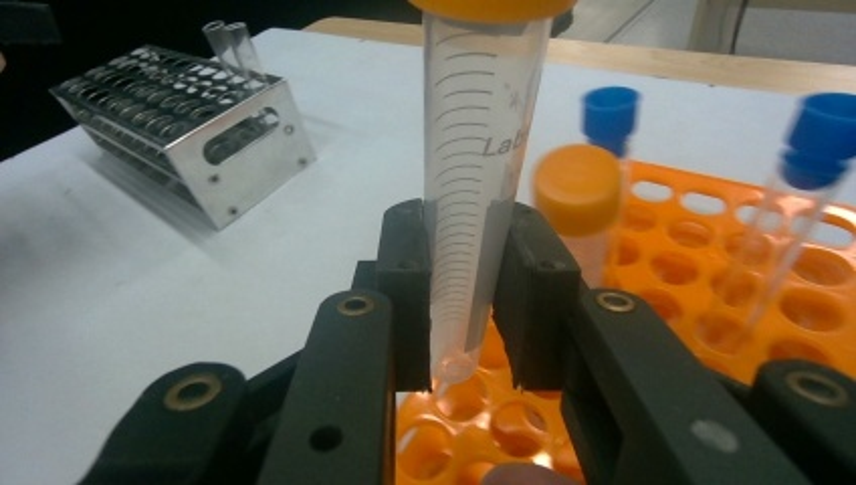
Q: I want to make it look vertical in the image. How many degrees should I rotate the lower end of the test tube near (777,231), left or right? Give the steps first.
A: Ends: lower (719,348); upper (848,95)
Result: turn it right by 27°
